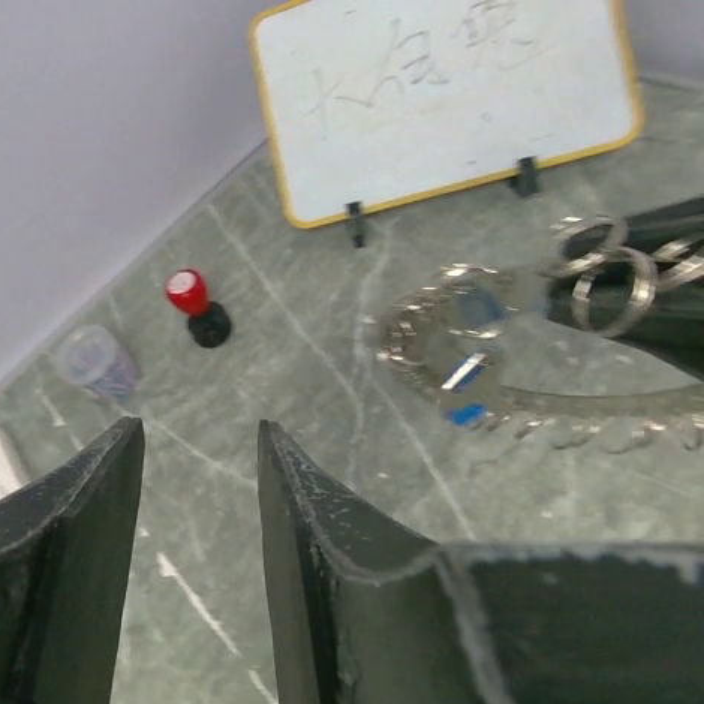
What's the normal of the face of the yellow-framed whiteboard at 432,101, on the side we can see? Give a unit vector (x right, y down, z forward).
(-0.07, 0.02, -1.00)
